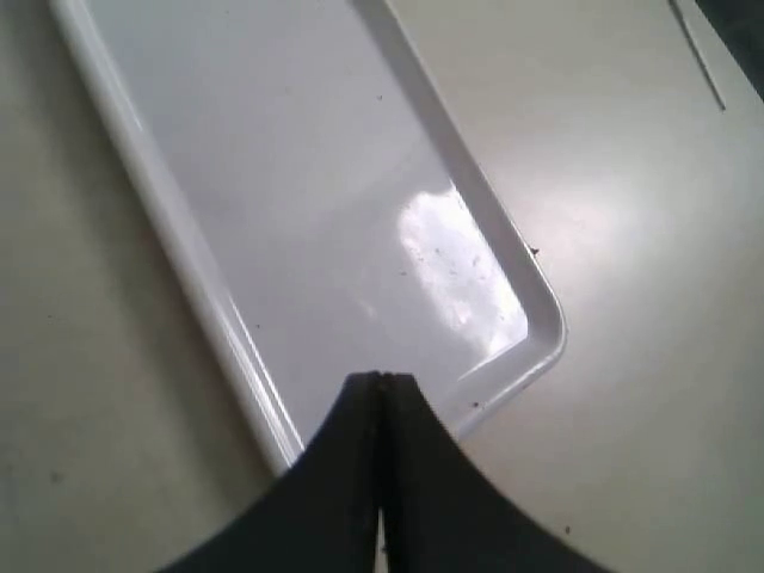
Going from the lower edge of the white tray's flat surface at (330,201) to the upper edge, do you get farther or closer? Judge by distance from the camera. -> Farther.
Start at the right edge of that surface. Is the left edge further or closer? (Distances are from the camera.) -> Closer.
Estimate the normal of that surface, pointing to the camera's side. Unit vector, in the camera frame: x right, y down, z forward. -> (0.56, -0.36, -0.75)
